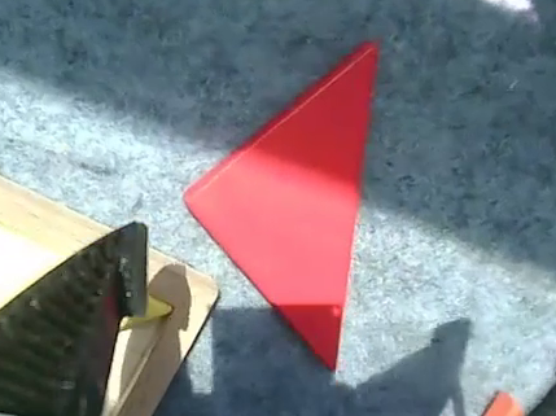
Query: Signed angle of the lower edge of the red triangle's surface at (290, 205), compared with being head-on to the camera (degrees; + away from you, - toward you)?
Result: 15
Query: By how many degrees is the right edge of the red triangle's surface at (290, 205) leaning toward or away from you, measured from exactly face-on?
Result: 11 deg away from me
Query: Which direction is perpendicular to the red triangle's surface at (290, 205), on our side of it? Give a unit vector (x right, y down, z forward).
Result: x=0.16, y=0.25, z=-0.95
